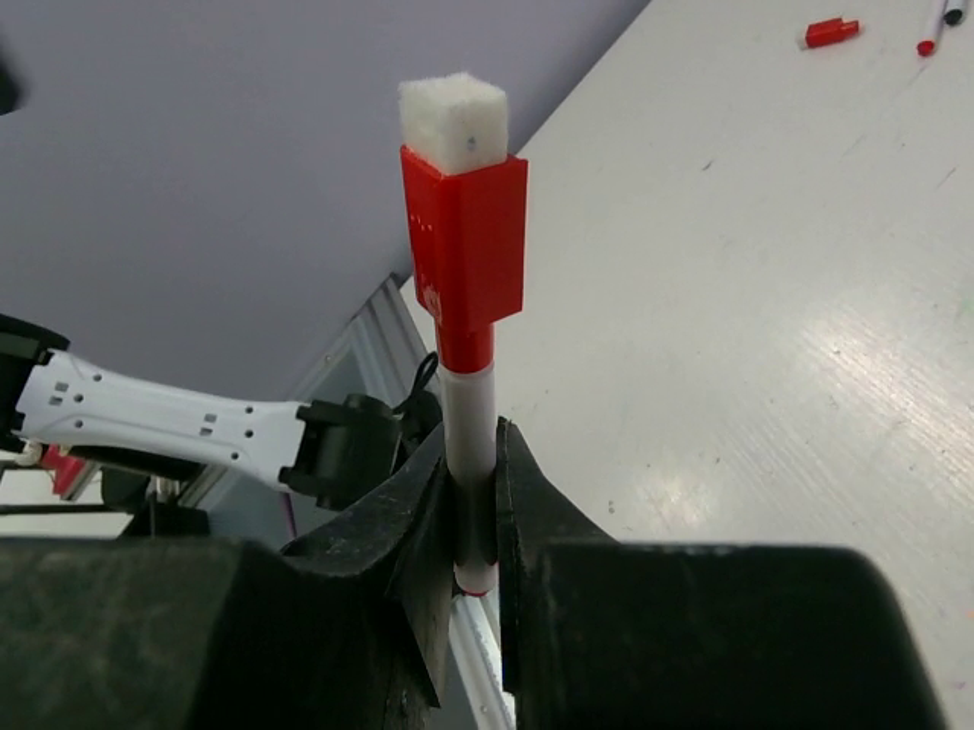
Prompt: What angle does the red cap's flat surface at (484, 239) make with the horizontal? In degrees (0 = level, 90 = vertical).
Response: 84 deg

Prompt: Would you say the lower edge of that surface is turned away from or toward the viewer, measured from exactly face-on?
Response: away from the viewer

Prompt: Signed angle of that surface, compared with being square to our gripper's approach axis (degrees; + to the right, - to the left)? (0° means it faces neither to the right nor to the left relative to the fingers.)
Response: 31

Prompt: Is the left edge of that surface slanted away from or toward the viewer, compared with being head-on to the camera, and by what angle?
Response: 33 deg toward the viewer

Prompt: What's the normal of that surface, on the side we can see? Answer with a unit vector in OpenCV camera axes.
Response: (0.49, 0.60, -0.64)

